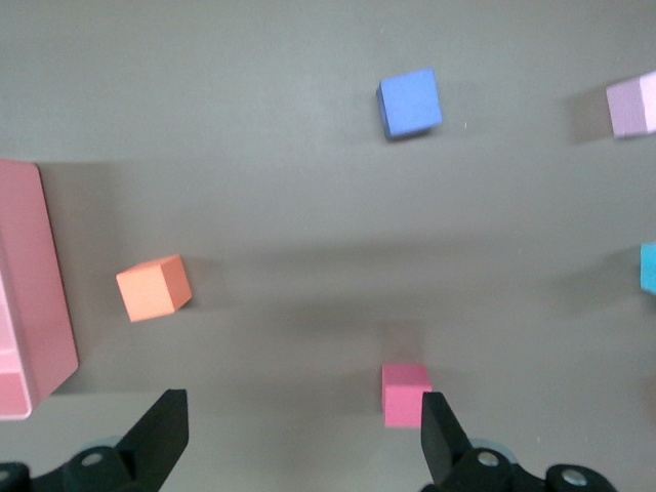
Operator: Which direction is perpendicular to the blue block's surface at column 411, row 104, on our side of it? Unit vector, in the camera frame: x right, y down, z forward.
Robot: [-0.08, 0.18, -0.98]
